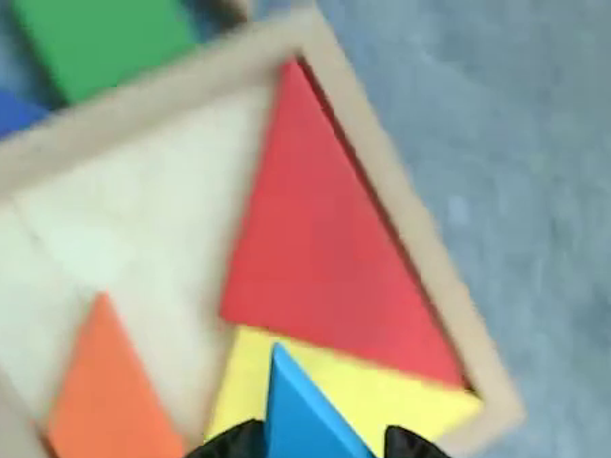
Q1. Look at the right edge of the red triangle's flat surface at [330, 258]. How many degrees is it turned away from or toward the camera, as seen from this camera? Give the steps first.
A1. Normal (right, down, forward): (0.20, -0.17, -0.97)
Result: 14 deg away

